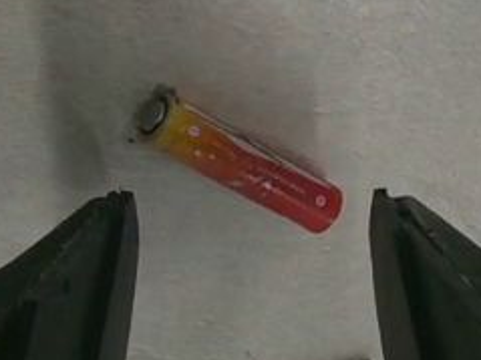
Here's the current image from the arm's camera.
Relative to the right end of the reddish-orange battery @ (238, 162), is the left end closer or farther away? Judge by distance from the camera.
closer

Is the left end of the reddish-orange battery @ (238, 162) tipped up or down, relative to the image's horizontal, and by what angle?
28 degrees up

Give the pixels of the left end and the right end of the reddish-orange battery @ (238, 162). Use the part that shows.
(139, 108) and (339, 215)

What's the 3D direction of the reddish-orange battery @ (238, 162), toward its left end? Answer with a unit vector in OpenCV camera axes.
(-0.73, -0.38, -0.56)

